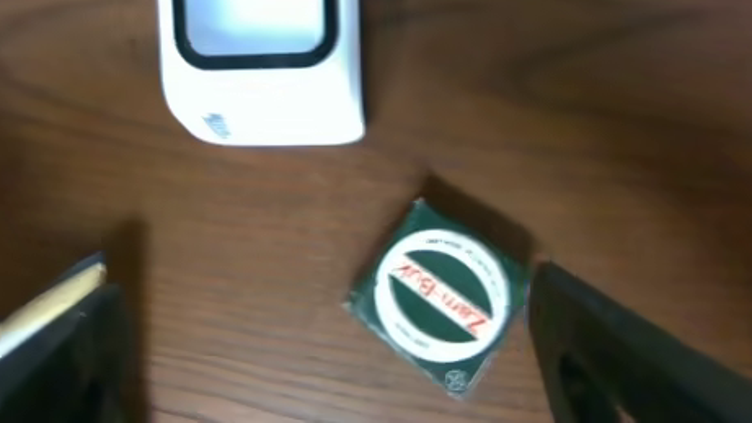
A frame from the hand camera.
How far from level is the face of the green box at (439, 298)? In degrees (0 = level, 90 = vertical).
3°.
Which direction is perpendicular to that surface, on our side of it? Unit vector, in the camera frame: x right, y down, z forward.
[-0.06, -0.10, -0.99]
